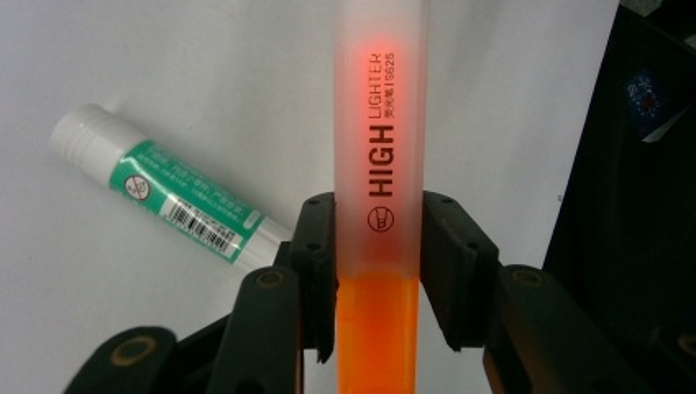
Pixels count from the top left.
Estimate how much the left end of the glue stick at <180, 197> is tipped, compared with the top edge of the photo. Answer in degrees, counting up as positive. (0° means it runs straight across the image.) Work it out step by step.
Ends: left <61, 120>; right <275, 258>
Result: 33
